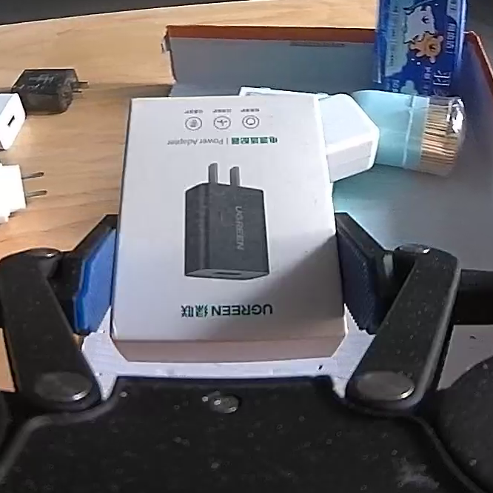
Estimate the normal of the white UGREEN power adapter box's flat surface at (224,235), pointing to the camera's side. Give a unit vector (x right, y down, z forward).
(0.00, -0.43, -0.90)
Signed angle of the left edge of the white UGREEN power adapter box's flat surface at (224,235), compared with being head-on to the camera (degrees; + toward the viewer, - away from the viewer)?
-2
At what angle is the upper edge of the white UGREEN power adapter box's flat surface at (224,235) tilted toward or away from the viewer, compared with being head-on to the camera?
Away by 27 degrees.
